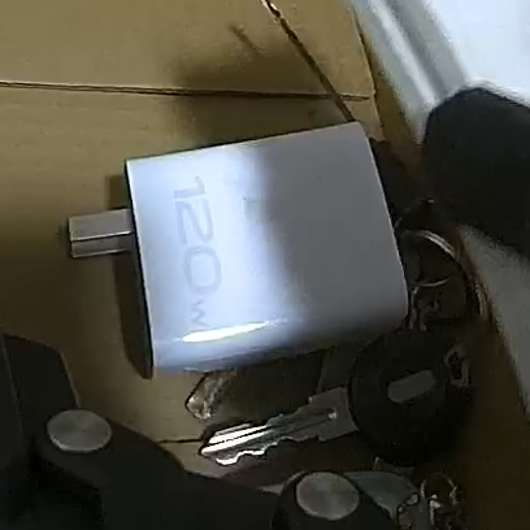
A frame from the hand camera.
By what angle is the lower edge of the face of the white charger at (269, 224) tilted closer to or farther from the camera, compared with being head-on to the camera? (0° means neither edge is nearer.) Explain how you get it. Normal (right, down, forward): (0.20, -0.29, -0.94)
Result: Closer to the camera by 20°
